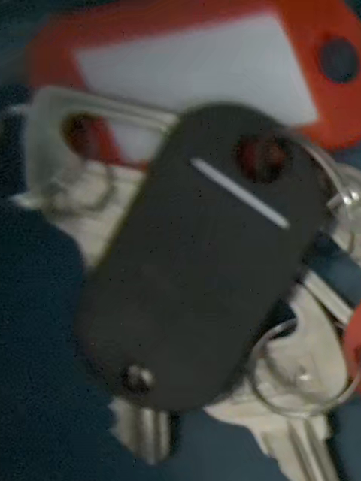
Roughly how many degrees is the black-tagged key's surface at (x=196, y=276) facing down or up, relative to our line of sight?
0°.

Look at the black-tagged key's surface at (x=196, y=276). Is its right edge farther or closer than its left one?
Closer.

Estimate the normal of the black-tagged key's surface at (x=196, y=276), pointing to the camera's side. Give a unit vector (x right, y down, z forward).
x=-0.52, y=-0.05, z=-0.85

